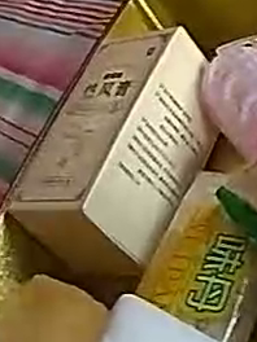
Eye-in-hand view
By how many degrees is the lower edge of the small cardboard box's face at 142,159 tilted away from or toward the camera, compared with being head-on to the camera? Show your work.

Normal (right, down, forward): x=0.67, y=-0.05, z=-0.74
Result: toward the camera by 5 deg

